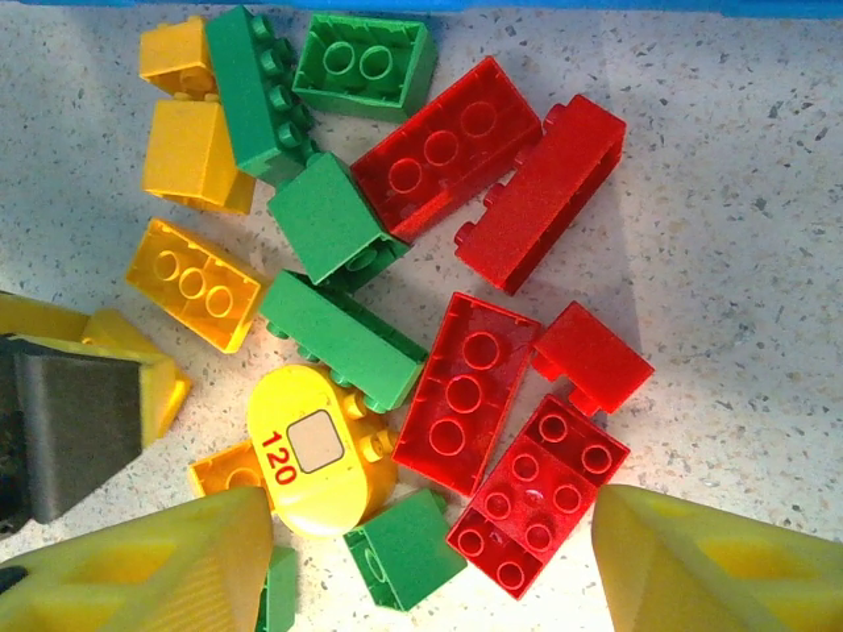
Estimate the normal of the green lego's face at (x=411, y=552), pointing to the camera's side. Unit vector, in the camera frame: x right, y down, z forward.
x=0.36, y=-0.41, z=-0.84
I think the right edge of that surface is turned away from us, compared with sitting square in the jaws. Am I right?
Yep.
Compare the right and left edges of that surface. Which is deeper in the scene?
Right.
